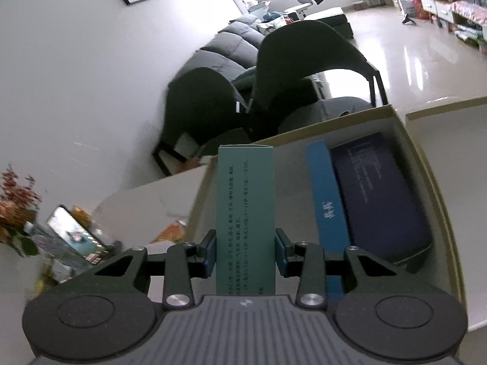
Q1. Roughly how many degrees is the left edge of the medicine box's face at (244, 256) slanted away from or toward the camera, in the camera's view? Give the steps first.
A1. Normal (right, down, forward): (-0.04, -0.23, -0.97)
Result: 2° away

